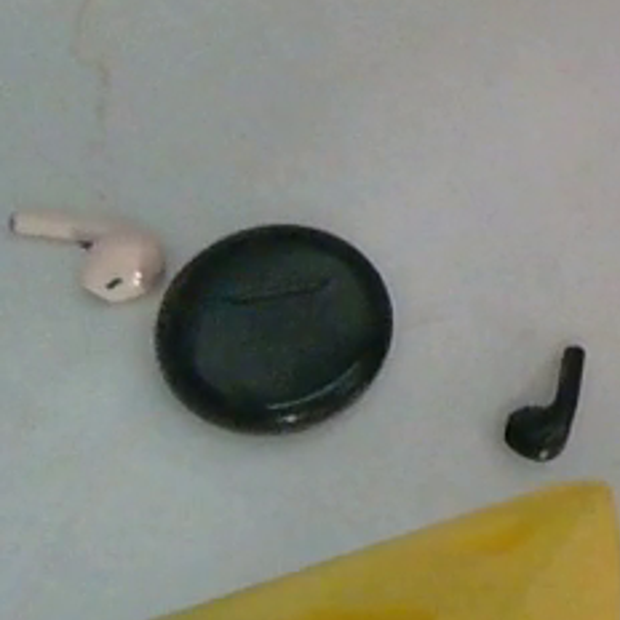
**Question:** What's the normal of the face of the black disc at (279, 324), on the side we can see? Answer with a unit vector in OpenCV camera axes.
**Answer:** [0.09, -0.20, -0.98]

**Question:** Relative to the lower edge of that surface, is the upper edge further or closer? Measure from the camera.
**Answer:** further

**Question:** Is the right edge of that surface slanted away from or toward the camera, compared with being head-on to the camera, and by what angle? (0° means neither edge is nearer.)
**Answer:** 4 degrees away from the camera

